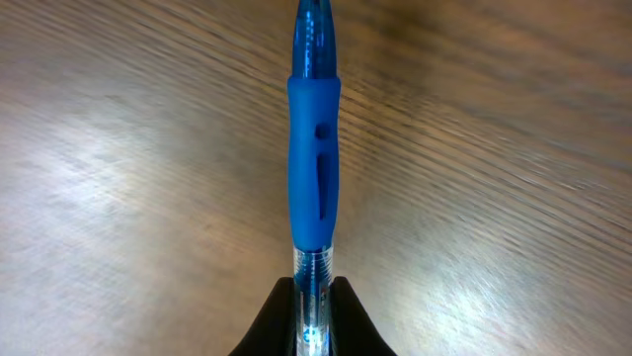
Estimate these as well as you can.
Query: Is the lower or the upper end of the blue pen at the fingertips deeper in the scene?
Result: lower
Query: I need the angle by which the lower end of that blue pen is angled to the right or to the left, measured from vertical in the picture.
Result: 1° left
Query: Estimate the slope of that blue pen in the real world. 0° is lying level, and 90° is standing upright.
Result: 10°
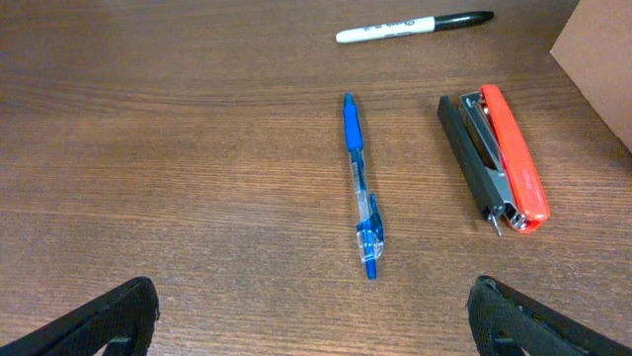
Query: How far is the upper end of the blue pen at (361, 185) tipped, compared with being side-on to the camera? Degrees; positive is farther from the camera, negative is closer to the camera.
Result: 29
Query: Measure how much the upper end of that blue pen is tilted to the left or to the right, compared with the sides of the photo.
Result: 10° left
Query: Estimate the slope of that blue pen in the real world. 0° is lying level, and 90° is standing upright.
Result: 2°
